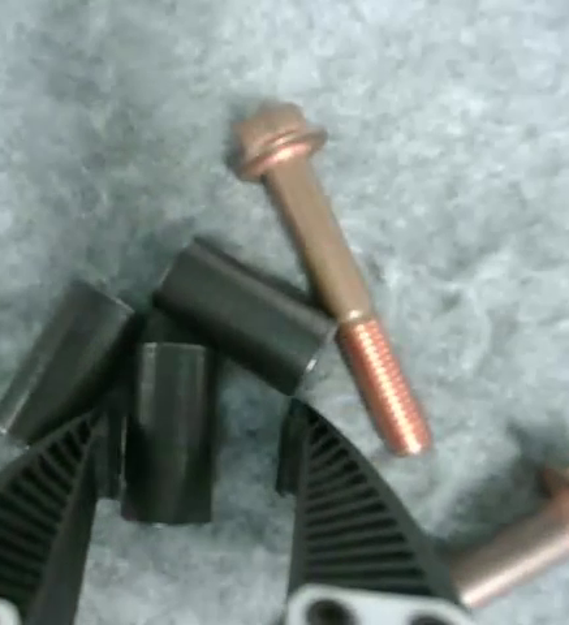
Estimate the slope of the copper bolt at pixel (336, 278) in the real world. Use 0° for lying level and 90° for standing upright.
5 deg

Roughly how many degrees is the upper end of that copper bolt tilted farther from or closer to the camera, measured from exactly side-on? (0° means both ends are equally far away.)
4 deg farther

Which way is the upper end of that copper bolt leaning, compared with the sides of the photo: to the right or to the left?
left

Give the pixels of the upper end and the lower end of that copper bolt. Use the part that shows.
(263, 108) and (414, 454)

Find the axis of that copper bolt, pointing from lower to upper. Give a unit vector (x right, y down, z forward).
x=-0.38, y=-0.92, z=0.05

